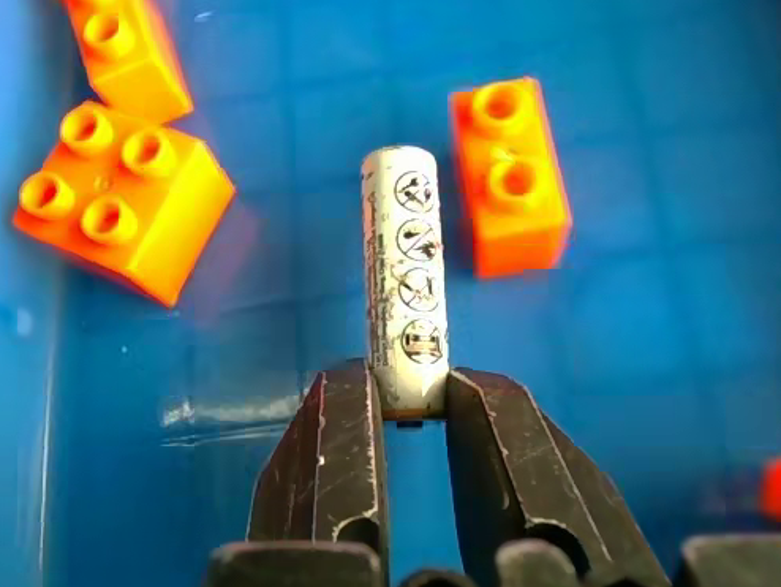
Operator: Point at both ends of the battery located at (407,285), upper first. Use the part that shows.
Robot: (398,146) and (415,418)
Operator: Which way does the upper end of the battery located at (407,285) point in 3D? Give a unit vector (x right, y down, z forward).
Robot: x=-0.05, y=-0.90, z=0.44
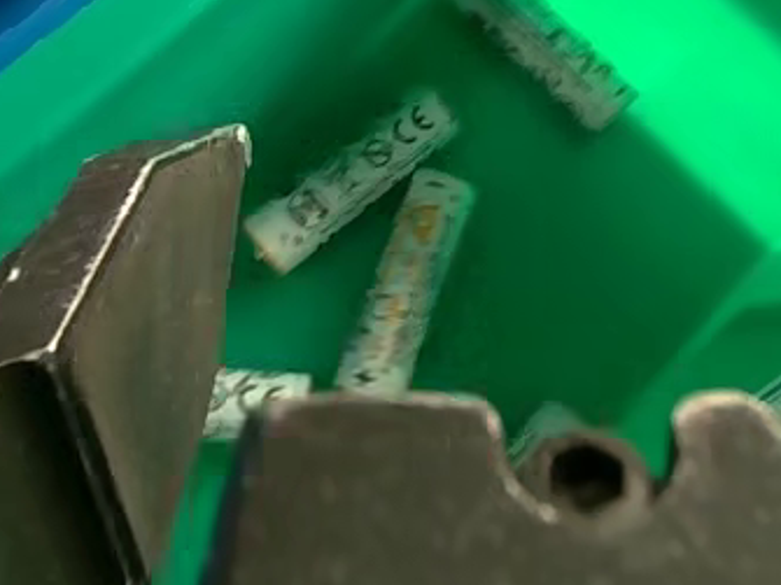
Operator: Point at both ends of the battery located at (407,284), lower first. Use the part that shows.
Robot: (367,398) and (446,174)
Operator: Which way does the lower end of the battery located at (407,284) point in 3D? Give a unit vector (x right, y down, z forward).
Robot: x=-0.33, y=0.94, z=-0.10
